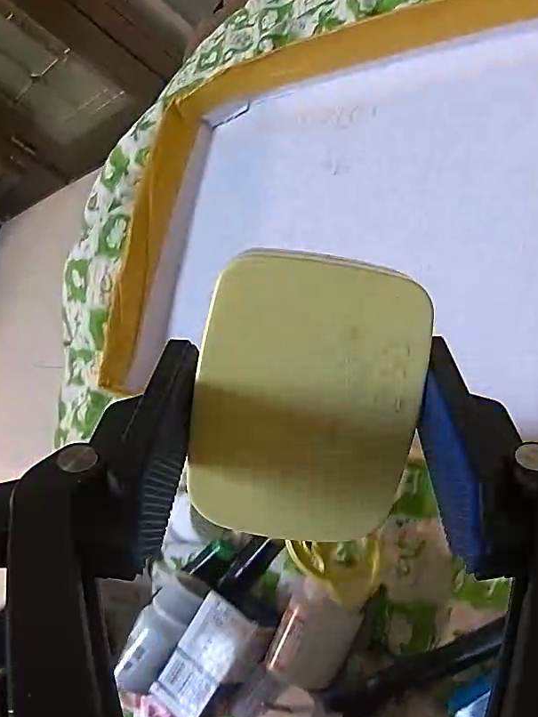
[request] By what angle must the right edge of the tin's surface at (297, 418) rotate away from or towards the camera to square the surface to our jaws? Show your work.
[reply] Normal (right, down, forward): [-0.05, 0.26, -0.96]
Line between the fingertips: [1.00, 0.01, -0.05]
Result: 0°.
